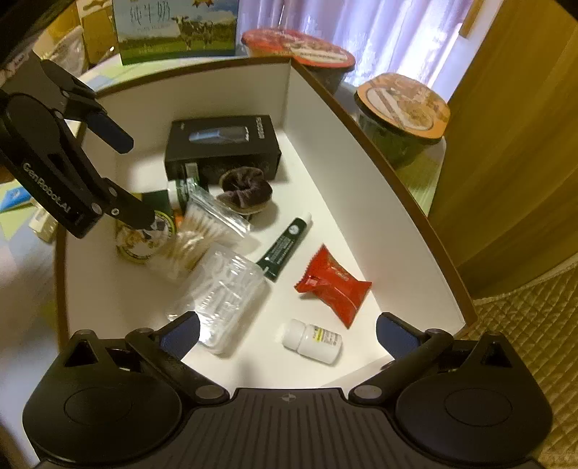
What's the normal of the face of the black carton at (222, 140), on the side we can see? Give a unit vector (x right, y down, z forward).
x=0.14, y=-0.50, z=-0.86
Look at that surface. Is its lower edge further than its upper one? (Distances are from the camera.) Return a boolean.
False
